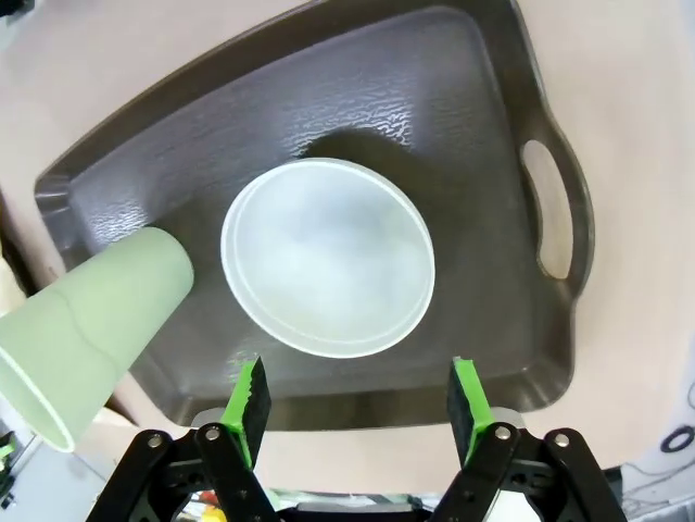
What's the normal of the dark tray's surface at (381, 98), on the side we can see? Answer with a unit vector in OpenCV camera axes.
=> [-0.22, 0.47, -0.86]
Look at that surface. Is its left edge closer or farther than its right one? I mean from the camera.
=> Farther
